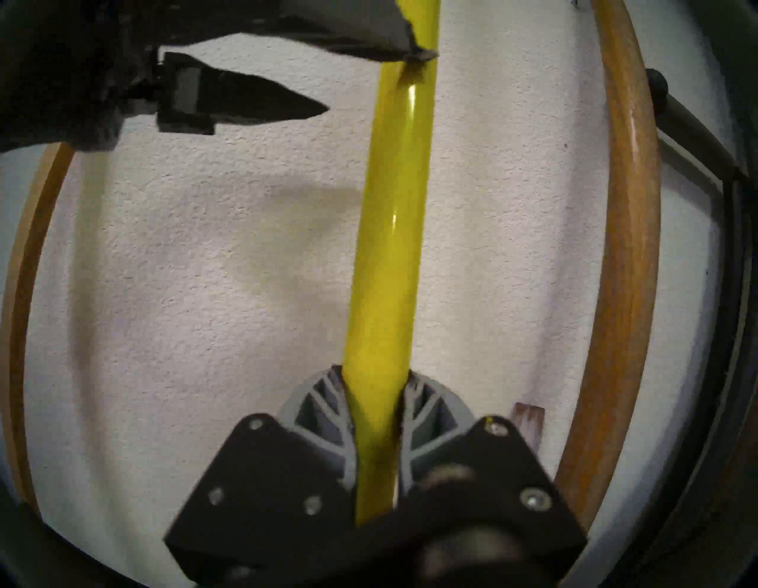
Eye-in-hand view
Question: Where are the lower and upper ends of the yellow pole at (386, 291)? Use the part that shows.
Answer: (364, 524) and (406, 57)

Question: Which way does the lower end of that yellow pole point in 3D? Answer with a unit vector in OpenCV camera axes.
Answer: x=-0.09, y=1.00, z=-0.02

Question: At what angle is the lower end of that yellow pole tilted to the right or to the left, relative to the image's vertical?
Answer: to the left by 5 degrees

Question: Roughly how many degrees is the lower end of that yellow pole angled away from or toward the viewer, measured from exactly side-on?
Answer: toward the viewer by 3 degrees

